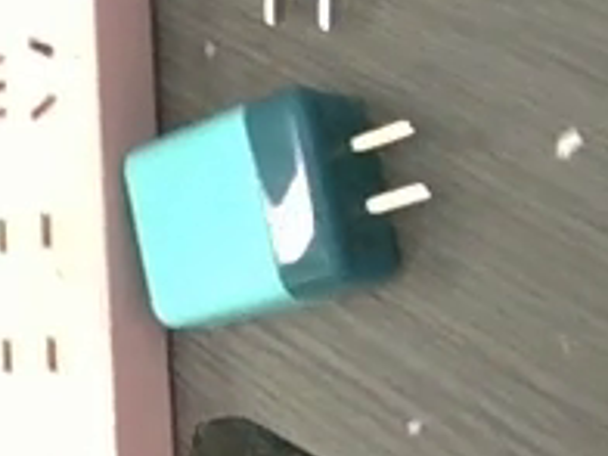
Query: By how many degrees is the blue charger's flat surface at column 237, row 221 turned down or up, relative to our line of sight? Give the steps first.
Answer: Normal (right, down, forward): x=-0.45, y=-0.02, z=-0.89
Result: 2 deg up
